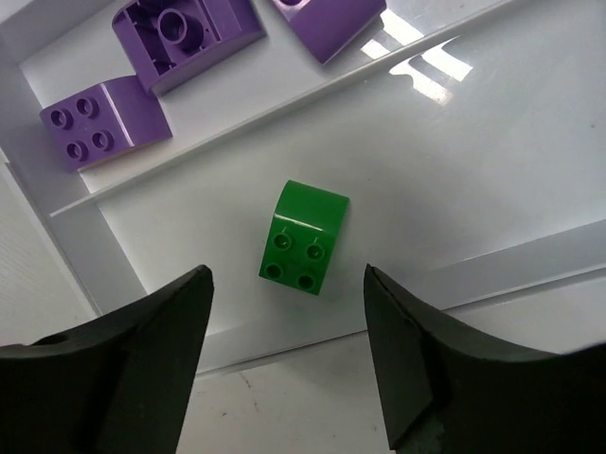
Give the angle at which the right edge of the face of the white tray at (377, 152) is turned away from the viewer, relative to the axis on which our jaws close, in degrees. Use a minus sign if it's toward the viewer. -10
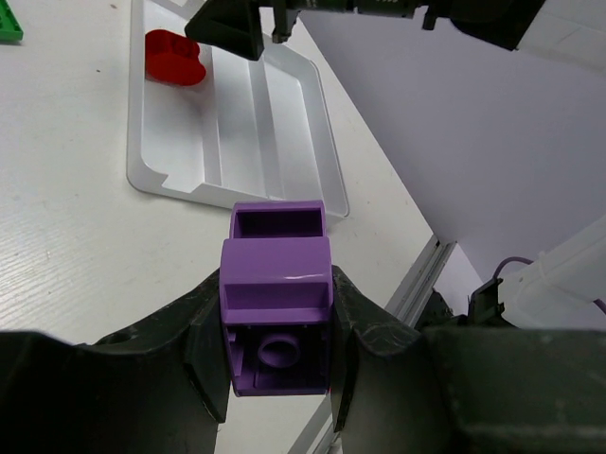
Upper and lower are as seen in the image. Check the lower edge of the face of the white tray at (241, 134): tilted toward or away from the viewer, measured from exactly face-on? Toward the viewer.
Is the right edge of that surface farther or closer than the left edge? Farther.
